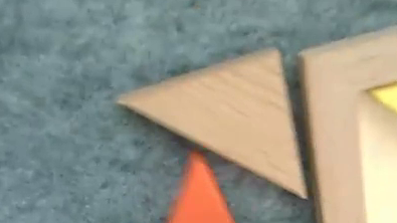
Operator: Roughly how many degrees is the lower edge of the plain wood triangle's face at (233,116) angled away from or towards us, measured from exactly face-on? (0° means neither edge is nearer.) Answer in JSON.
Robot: {"direction": "away", "degrees": 16}
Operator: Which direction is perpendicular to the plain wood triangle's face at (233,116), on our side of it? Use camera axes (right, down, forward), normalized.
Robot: (0.06, 0.25, -0.97)
